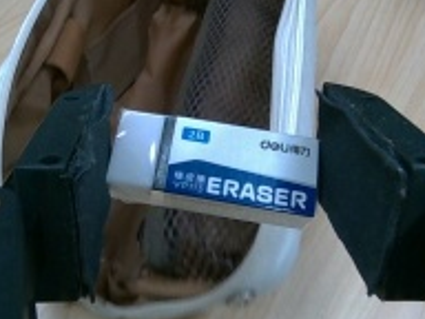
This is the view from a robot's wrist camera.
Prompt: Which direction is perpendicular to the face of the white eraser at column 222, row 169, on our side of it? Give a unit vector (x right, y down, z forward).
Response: x=0.09, y=-0.33, z=-0.94

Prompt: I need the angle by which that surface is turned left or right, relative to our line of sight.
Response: 6° right

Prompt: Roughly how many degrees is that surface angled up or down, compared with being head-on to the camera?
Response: 18° up

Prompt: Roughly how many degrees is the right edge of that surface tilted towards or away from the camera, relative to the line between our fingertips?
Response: 2° away

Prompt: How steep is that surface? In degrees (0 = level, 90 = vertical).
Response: 15°

